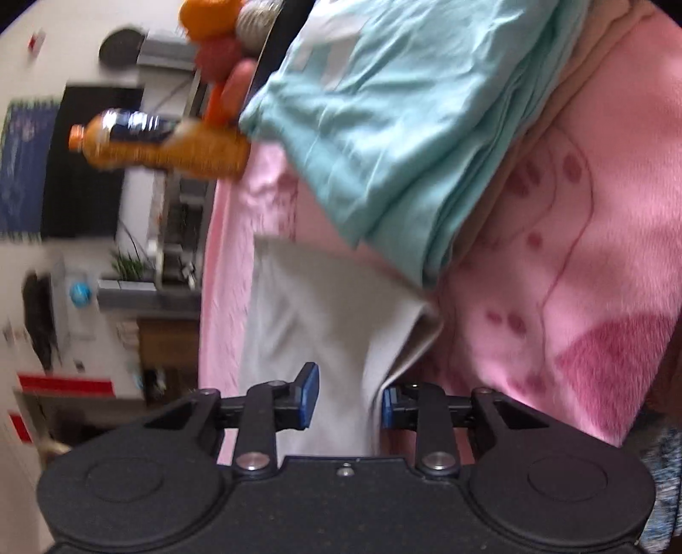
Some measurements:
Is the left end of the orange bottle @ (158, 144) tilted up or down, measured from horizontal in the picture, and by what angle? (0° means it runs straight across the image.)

8° up.

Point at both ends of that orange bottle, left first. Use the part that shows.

(69, 135) and (247, 160)

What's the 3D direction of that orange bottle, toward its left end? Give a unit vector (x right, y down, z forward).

x=-0.84, y=-0.11, z=-0.52

